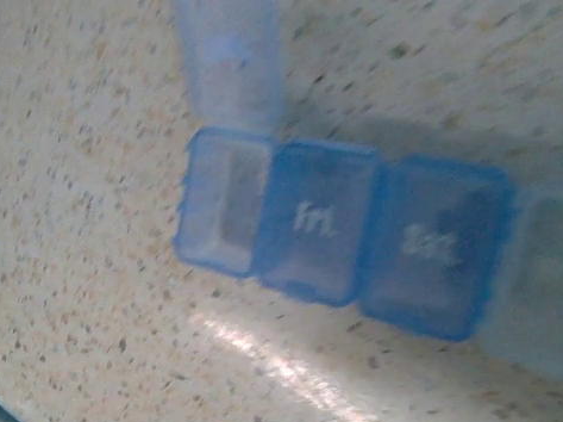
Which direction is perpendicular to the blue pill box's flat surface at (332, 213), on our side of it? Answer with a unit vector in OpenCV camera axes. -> (-0.40, -0.03, -0.91)
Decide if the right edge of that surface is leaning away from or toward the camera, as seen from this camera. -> Toward.
